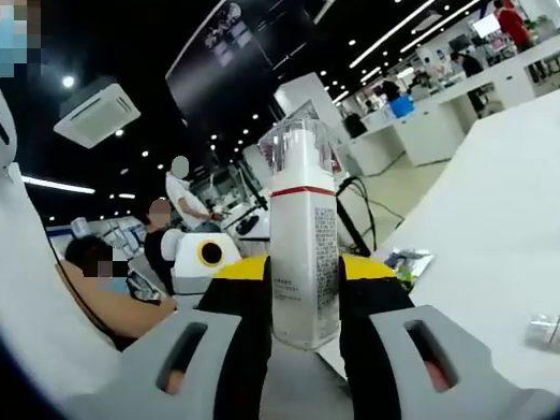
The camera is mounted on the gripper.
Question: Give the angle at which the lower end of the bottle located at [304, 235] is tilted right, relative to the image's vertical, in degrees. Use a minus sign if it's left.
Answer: 1

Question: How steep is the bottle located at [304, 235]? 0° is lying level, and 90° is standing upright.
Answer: 55 degrees.

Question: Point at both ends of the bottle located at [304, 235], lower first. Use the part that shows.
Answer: [307, 349] and [301, 119]

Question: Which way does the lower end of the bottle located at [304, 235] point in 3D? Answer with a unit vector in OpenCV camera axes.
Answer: (0.00, 0.99, -0.10)

